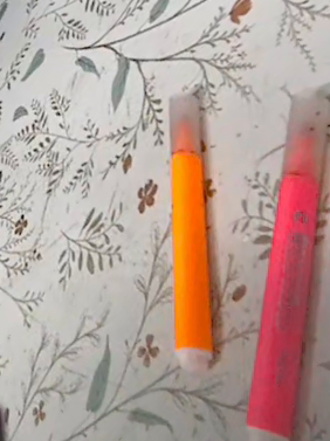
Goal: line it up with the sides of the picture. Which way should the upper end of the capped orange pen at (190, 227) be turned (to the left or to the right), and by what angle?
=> Turn it to the right by 3°.
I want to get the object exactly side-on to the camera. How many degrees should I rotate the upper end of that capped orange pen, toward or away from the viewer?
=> Turn it toward the viewer by 31°.
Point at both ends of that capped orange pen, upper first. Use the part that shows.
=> (184, 94) and (196, 368)
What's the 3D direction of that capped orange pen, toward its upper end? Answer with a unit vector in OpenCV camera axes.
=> (0.00, -0.86, 0.50)
